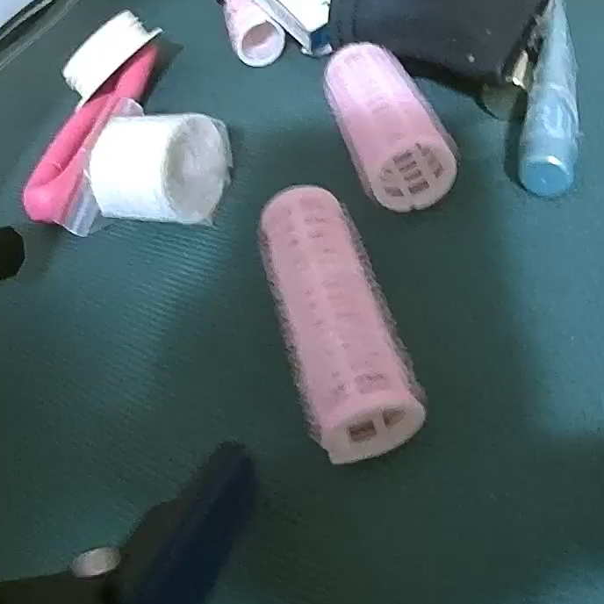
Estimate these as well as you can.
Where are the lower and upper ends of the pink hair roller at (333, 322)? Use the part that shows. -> (377, 455) and (295, 186)
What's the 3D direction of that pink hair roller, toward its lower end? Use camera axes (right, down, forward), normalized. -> x=0.20, y=0.77, z=-0.61
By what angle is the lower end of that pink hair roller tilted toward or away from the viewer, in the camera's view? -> 37 degrees toward.
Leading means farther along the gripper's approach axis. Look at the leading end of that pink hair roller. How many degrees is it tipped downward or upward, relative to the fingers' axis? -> 40 degrees up.
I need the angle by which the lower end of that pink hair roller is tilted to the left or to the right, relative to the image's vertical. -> 17 degrees right.
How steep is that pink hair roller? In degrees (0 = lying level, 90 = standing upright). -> 1 degree.
